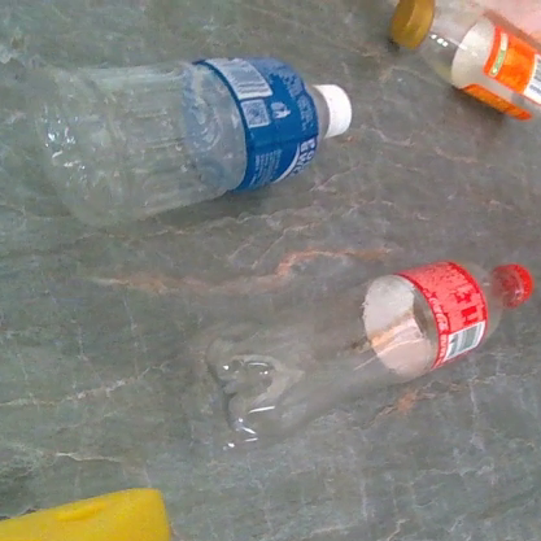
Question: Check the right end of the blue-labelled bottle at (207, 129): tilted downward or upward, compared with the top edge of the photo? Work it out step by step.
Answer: Ends: right (350, 107); left (40, 155)
Result: Up.

